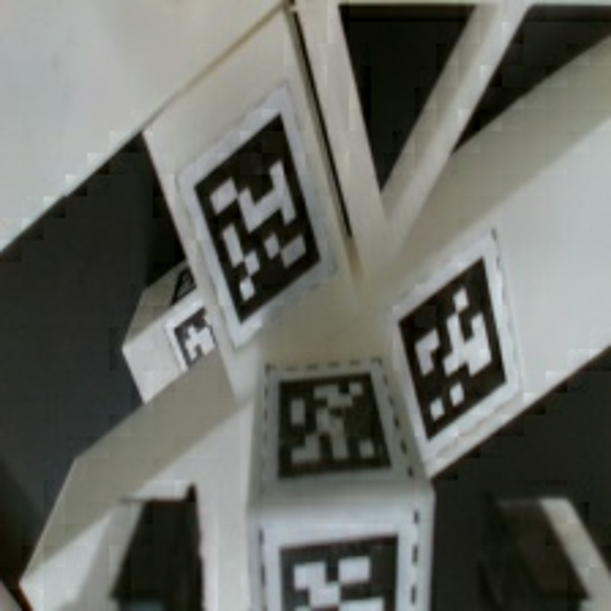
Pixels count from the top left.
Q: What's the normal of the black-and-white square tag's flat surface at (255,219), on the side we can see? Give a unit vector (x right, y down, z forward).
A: (0.04, 0.39, -0.92)
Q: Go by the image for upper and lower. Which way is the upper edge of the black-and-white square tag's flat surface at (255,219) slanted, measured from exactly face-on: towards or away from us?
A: Towards.
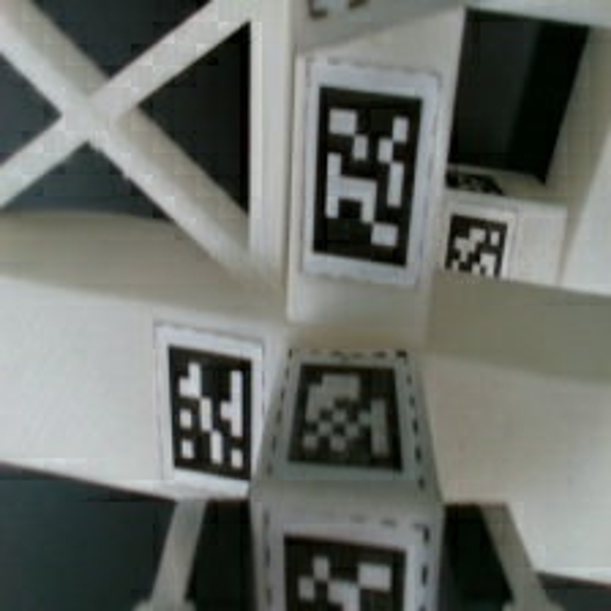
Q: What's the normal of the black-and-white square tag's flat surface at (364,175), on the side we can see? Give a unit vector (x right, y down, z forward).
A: (-0.10, 0.41, -0.91)
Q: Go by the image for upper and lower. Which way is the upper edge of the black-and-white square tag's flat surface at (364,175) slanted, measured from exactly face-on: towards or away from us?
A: Towards.
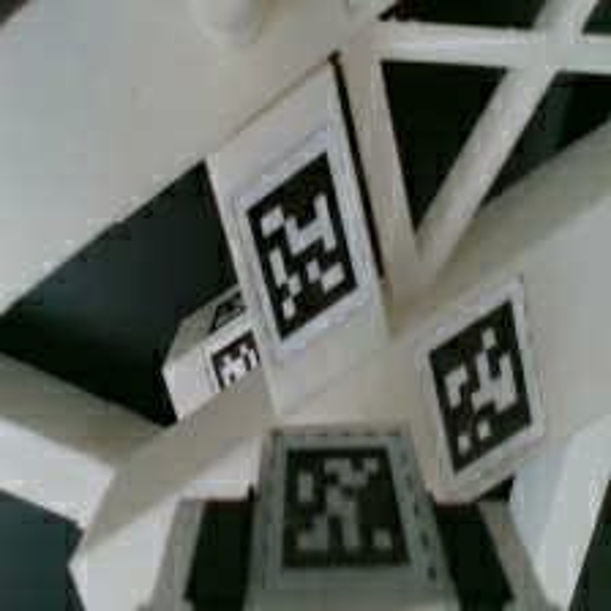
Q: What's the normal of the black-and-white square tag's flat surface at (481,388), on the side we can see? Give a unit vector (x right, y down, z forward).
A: (0.00, 0.27, -0.96)
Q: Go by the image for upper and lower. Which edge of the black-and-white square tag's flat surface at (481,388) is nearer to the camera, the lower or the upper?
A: Upper.
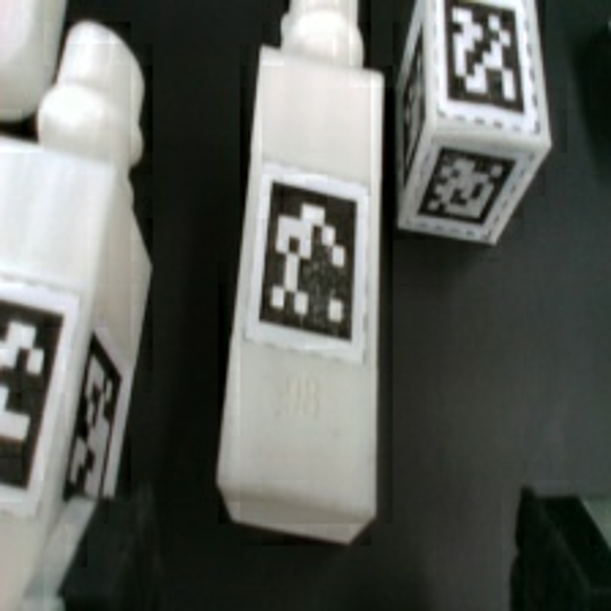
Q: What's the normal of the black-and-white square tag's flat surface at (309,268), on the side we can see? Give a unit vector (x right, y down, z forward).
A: (0.07, -0.42, -0.90)
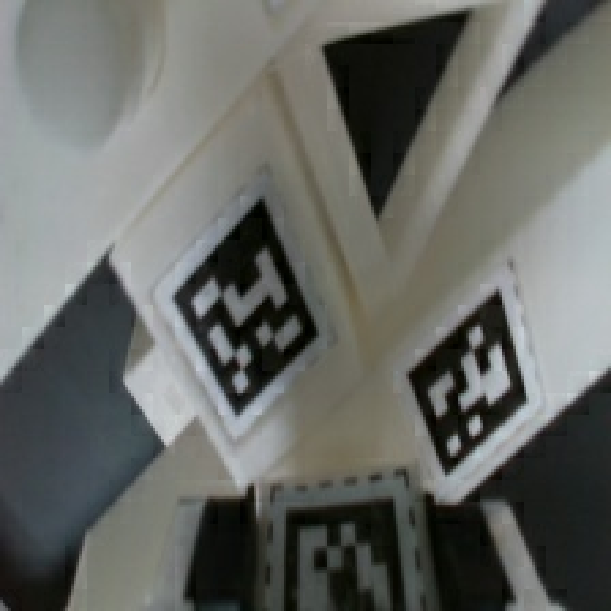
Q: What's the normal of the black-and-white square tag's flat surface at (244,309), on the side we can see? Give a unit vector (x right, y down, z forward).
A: (0.08, 0.52, -0.85)
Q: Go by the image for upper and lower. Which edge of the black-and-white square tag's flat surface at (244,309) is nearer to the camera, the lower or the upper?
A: Upper.
